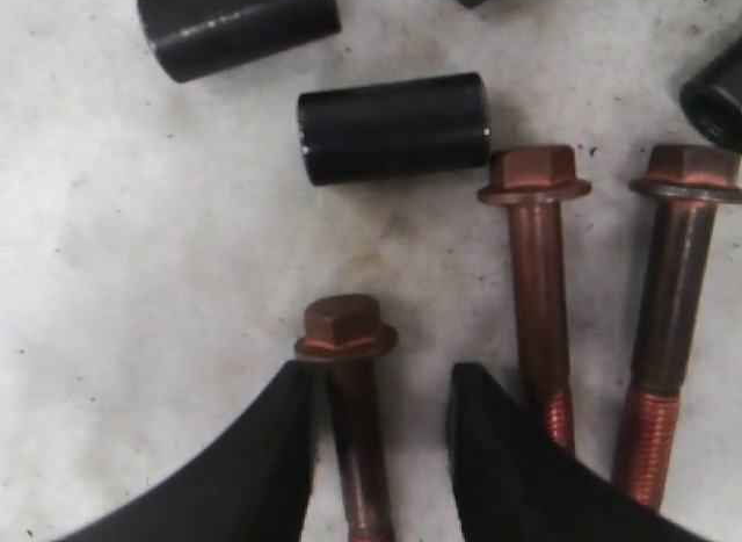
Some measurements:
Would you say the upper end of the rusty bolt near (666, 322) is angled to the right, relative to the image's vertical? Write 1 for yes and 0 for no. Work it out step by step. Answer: Ends: upper (698, 146); lower (635, 502)
Result: 1
